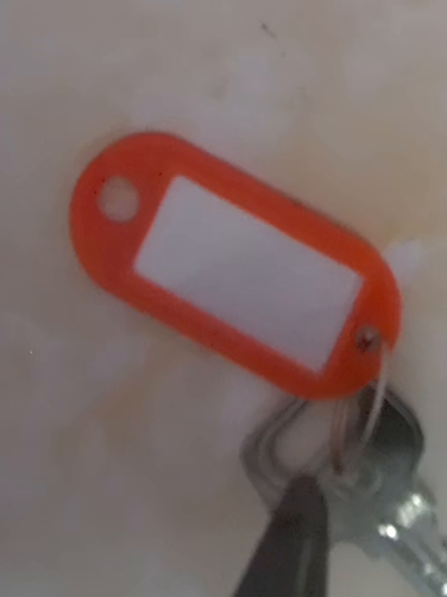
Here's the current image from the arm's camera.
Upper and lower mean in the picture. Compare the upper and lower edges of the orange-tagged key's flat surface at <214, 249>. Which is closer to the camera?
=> the upper edge
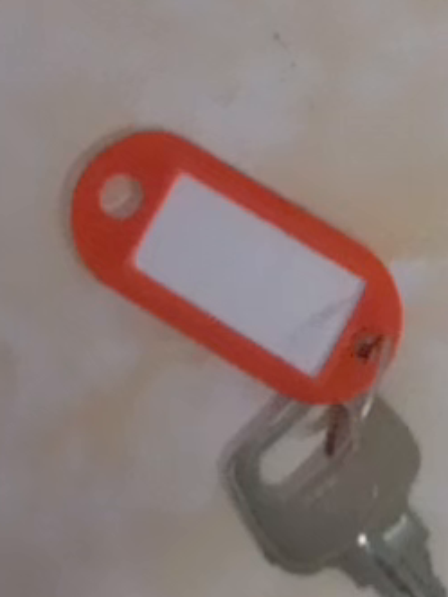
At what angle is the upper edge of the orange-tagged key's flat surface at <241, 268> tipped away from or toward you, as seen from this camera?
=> 6° away from me
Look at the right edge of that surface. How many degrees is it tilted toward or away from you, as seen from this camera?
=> 5° toward me
